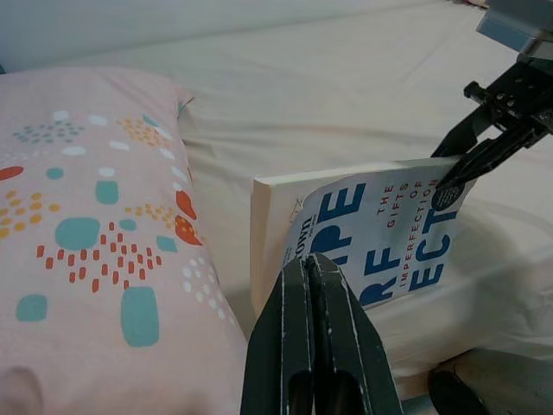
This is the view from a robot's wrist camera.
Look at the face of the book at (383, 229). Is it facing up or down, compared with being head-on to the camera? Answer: down
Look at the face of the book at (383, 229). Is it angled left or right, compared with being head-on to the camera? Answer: right
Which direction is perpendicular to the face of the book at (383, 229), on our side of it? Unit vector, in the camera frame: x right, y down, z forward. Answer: x=0.44, y=0.45, z=-0.78
